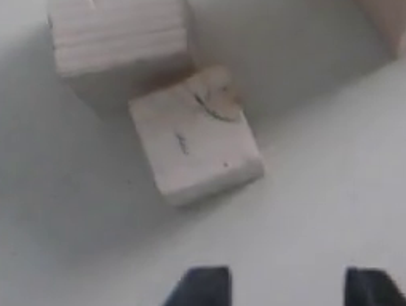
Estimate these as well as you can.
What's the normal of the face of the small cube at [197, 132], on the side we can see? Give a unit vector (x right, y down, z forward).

x=-0.14, y=-0.18, z=-0.97

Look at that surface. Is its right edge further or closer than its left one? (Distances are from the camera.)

closer

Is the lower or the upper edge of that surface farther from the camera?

upper

